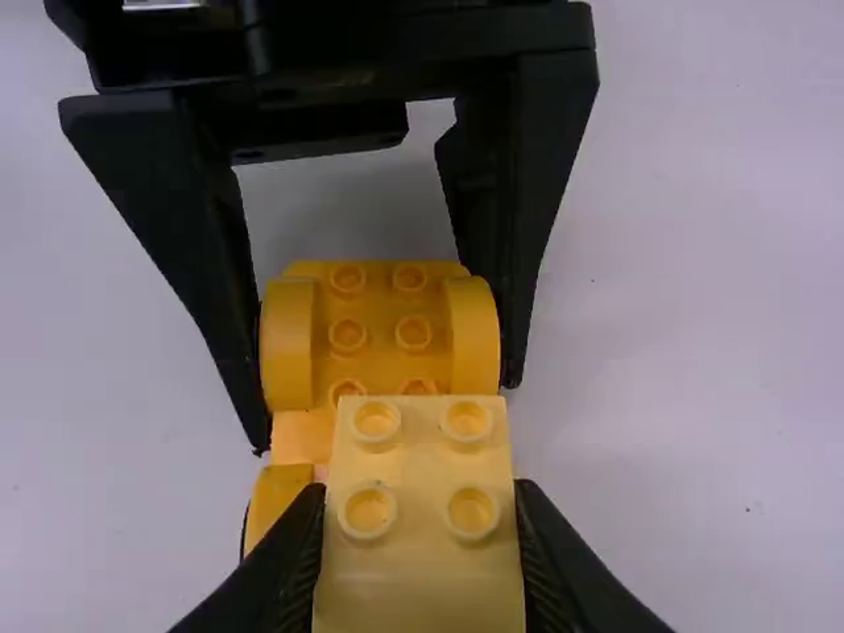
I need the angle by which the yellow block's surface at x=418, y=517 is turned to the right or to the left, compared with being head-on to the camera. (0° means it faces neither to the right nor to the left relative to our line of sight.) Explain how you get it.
Normal (right, down, forward): (0.04, -0.63, -0.77)
Result: To the right by 2°

